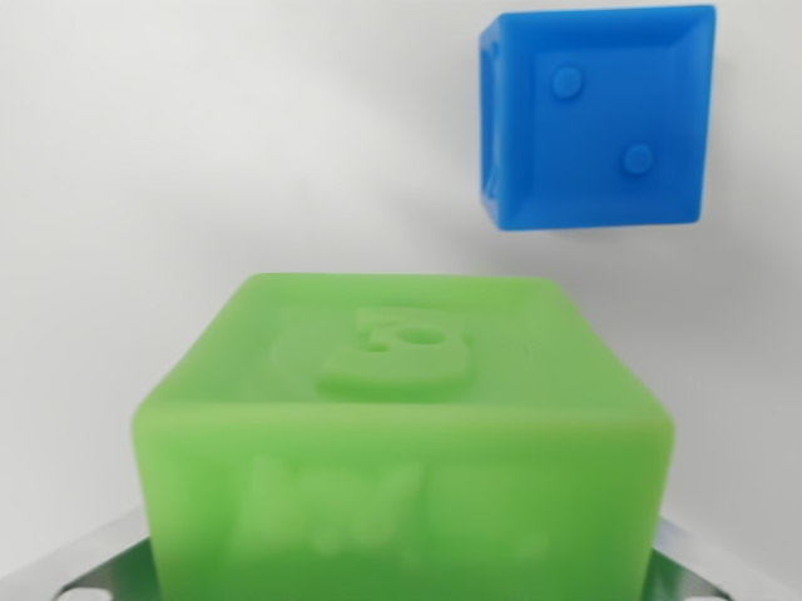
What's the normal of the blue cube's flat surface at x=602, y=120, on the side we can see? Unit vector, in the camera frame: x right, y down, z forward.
[-0.02, 0.24, -0.97]
